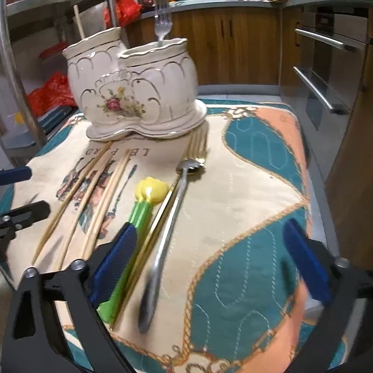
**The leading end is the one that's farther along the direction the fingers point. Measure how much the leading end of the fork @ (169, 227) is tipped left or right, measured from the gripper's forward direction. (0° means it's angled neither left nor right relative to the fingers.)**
right by 11°

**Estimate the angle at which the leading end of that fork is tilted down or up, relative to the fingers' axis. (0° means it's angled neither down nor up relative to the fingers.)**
up by 31°

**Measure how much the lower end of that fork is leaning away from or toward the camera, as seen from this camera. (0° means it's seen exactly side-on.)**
toward the camera by 34°

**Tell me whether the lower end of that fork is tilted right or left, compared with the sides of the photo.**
left

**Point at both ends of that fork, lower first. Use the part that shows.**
(140, 332) and (205, 121)

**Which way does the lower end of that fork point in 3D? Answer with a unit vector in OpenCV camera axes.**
(-0.24, 0.76, -0.60)

